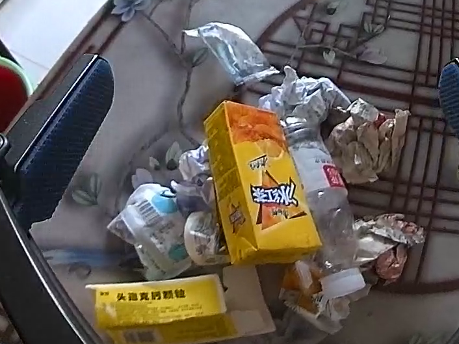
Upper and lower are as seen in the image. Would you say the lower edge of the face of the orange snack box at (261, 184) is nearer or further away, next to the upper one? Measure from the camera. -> Nearer
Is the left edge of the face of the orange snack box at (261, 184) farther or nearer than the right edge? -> Nearer
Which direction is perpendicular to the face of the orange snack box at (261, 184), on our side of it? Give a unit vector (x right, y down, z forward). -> [0.50, -0.47, -0.73]
